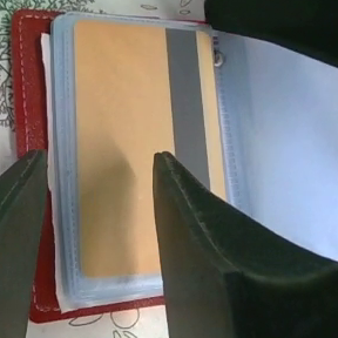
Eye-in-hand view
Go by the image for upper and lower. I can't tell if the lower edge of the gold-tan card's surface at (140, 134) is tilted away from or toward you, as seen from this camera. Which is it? toward me
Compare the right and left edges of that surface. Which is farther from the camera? the right edge
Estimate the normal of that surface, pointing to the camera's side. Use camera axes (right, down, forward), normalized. [0.46, -0.10, -0.88]
